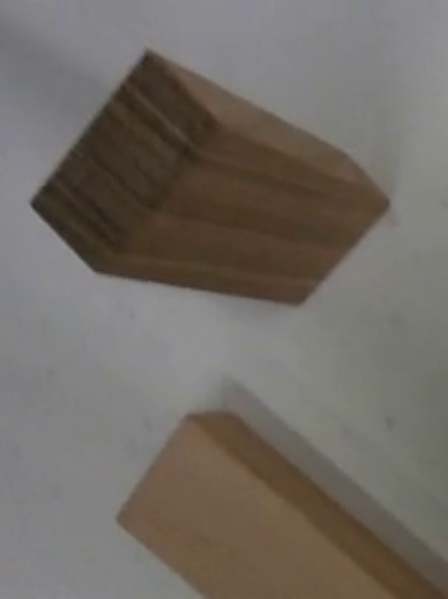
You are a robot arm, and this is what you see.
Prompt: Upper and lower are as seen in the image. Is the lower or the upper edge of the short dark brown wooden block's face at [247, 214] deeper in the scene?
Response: lower

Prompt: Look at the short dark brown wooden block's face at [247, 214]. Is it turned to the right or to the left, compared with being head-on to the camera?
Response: right

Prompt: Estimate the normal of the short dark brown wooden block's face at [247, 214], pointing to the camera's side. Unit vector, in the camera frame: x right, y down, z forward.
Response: [0.60, 0.68, -0.42]

